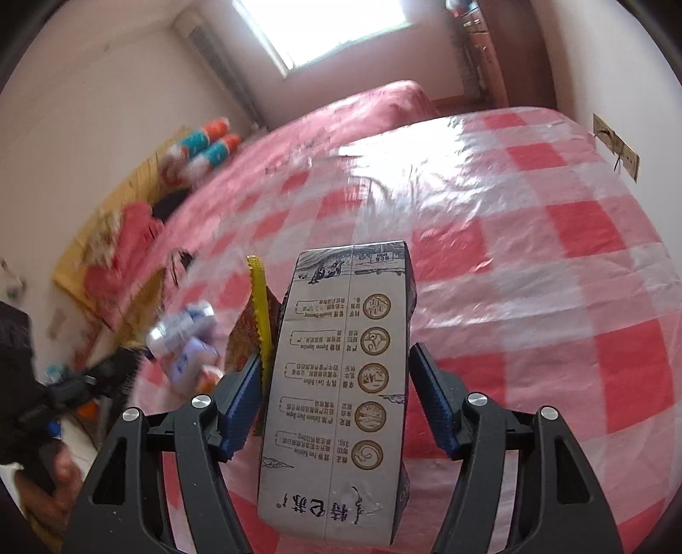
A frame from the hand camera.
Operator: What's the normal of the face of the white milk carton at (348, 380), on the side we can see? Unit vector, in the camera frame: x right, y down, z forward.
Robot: x=-0.32, y=-0.55, z=-0.78
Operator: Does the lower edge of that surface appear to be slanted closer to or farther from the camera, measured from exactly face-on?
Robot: closer
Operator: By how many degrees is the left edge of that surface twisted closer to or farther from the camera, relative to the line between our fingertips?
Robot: 18 degrees farther
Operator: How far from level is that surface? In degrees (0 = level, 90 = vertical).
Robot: 11 degrees
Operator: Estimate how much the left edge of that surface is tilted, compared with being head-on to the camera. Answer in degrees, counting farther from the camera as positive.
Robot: 17
